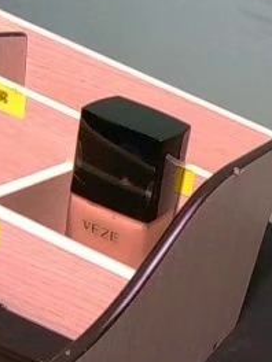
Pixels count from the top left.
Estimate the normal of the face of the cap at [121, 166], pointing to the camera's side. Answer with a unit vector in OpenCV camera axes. [-0.48, 0.33, -0.81]
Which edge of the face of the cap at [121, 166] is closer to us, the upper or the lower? the upper edge
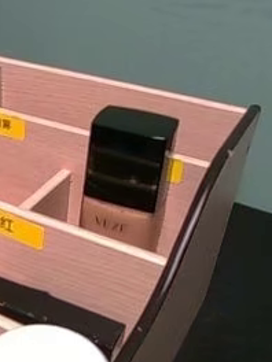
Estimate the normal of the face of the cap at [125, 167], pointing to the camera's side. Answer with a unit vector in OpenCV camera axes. [-0.24, 0.40, -0.88]
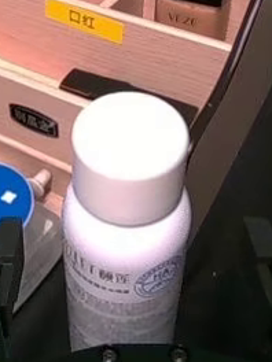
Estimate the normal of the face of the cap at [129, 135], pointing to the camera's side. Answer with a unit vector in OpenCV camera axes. [0.04, -0.58, -0.82]
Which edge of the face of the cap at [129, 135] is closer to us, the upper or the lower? the lower edge
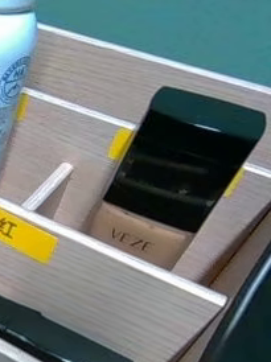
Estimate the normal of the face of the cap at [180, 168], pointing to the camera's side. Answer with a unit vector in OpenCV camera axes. [-0.14, 0.41, -0.90]
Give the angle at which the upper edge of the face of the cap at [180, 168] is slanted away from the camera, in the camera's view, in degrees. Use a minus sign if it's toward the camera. -23
